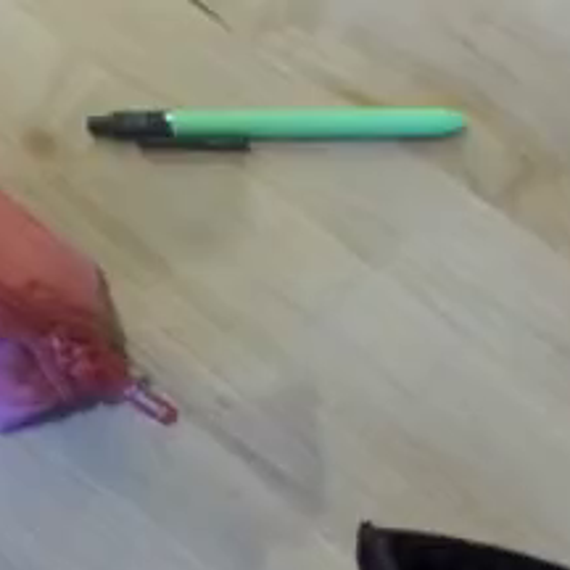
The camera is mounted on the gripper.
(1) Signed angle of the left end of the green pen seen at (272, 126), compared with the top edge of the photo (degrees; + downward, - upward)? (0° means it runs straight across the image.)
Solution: 2
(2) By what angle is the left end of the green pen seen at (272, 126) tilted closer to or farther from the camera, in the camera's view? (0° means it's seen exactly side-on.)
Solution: 1° closer to the camera
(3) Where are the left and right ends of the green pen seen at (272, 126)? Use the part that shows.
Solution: (88, 132) and (465, 120)
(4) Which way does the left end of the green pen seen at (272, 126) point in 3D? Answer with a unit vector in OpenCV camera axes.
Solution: (-1.00, 0.00, -0.04)
